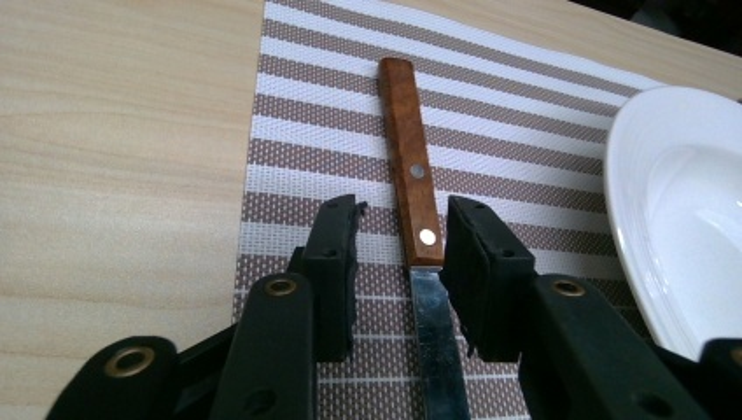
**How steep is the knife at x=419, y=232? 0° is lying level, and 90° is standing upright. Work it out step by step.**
Ends: lower x=446, y=419; upper x=394, y=56
Axis, upper to lower (right, down, forward): (0.08, 0.91, -0.40)
Up: (0.30, -0.45, -0.84)
Result: 3 degrees

